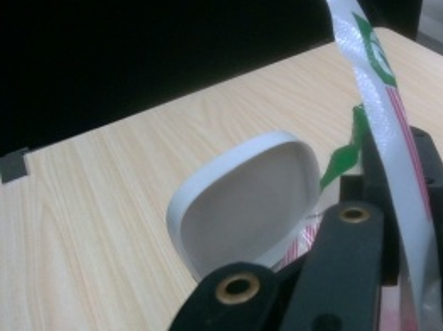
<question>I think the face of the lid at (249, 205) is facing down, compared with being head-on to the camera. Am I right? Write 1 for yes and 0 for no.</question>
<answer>1</answer>
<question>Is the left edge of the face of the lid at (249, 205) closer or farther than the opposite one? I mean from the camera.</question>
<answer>Closer</answer>
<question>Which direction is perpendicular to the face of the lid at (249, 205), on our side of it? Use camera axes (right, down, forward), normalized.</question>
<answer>x=0.55, y=0.52, z=-0.65</answer>
